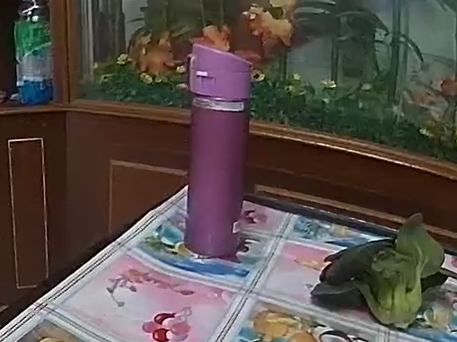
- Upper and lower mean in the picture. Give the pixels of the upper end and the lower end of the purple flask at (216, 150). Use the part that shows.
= (218, 44) and (210, 257)
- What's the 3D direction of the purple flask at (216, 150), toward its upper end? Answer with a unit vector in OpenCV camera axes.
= x=0.08, y=-0.96, z=-0.28
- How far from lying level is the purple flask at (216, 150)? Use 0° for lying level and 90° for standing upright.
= 85 degrees
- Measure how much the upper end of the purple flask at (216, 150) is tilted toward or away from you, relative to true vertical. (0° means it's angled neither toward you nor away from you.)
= 0 degrees
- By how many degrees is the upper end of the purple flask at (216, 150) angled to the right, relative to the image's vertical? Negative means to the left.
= 2
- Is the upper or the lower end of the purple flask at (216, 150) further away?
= The lower end
